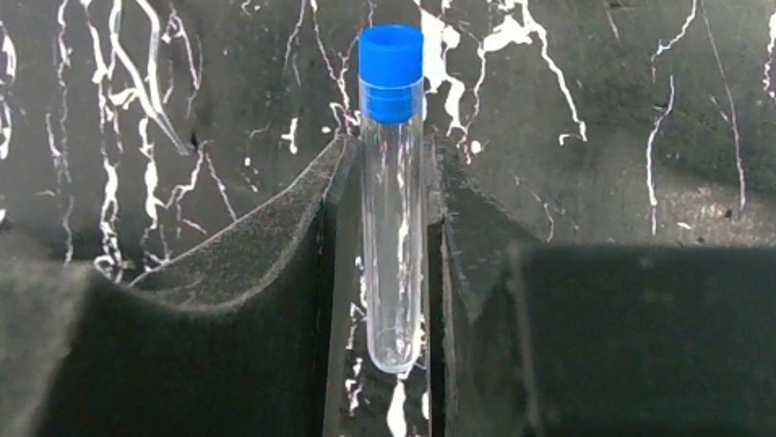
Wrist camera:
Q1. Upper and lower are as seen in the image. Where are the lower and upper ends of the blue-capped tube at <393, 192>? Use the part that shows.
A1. <397, 372> and <389, 25>

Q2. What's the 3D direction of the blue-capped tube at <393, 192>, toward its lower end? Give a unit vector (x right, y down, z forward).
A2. x=0.03, y=0.82, z=0.57

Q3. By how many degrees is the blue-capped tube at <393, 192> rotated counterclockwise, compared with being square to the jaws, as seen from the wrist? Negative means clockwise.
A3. 0

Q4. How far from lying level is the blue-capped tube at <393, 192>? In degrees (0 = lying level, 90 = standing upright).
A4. 16°

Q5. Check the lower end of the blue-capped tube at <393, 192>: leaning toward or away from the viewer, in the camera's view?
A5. Away

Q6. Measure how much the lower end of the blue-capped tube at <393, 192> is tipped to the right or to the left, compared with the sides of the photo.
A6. 1° right

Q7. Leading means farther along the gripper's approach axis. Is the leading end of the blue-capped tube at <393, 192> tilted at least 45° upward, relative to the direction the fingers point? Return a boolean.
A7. True

